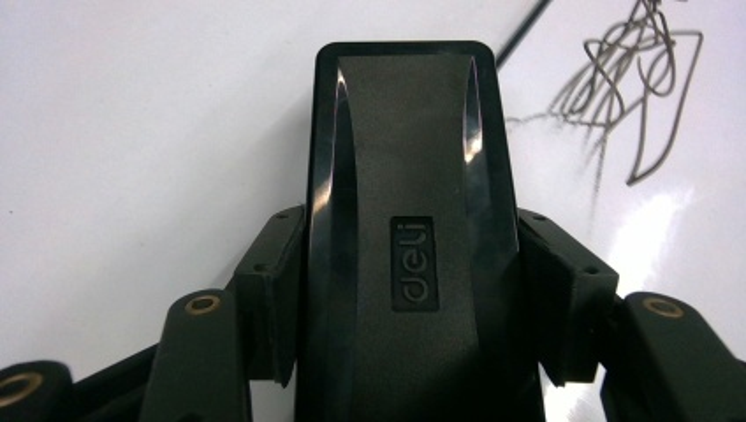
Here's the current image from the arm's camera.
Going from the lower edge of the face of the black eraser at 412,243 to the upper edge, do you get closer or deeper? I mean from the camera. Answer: Deeper
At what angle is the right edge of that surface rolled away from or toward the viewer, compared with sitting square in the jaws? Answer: 0°
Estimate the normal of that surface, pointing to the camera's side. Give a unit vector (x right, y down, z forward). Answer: (0.00, -0.31, -0.95)
